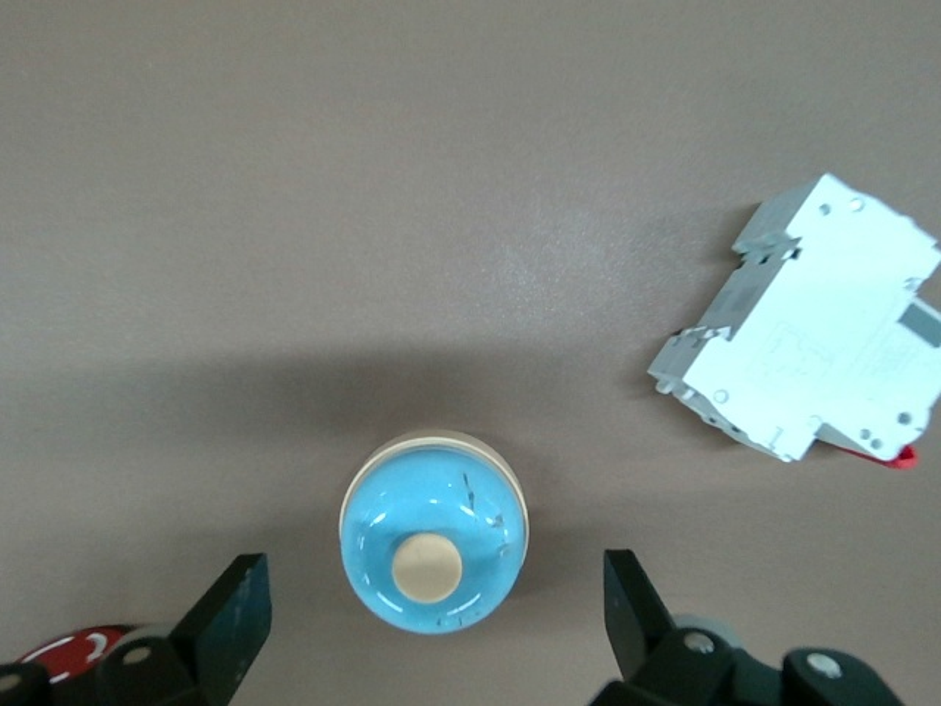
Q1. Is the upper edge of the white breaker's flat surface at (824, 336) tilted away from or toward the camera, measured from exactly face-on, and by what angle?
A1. Toward by 1°.

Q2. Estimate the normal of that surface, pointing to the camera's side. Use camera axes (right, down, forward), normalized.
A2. [-0.01, 0.04, -1.00]

